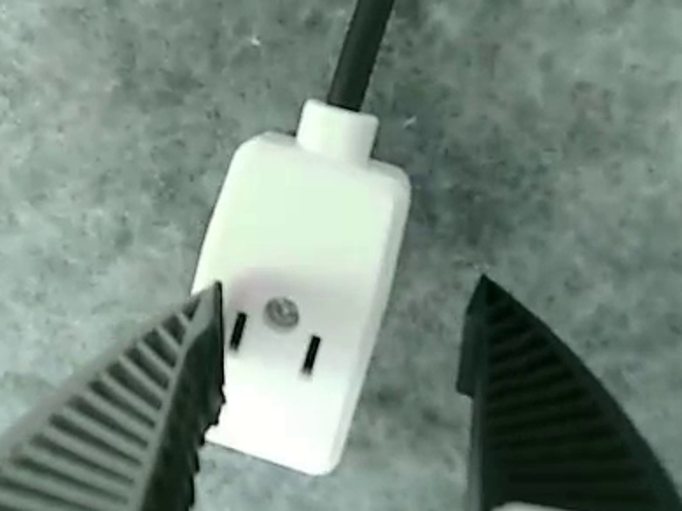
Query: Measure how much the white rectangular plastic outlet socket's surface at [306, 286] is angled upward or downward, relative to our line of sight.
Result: 11° down
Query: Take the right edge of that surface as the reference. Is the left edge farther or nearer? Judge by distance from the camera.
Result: farther
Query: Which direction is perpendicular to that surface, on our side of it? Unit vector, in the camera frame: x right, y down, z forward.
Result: (-0.12, 0.15, -0.98)
